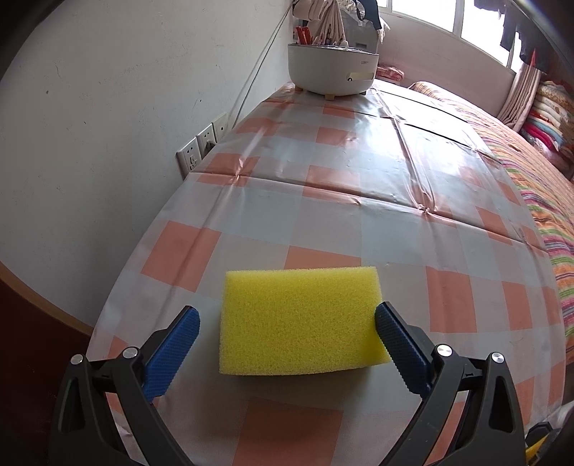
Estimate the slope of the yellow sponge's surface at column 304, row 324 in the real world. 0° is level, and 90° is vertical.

5°.

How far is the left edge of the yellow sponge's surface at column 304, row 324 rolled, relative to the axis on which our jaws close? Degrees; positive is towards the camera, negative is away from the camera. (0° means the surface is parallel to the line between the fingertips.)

0

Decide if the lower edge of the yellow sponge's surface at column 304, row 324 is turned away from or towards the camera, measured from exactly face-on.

Towards the camera.

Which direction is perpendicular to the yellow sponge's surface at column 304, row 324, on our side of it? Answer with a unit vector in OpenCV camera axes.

[0.02, -0.54, -0.84]

